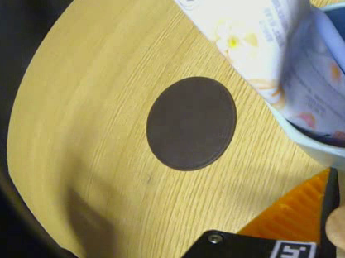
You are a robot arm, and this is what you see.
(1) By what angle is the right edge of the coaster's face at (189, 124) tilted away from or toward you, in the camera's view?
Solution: 37° toward me.
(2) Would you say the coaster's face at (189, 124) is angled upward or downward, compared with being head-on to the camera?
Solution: Upward.
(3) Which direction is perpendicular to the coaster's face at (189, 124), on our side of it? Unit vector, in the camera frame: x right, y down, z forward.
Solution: [-0.62, -0.28, -0.73]
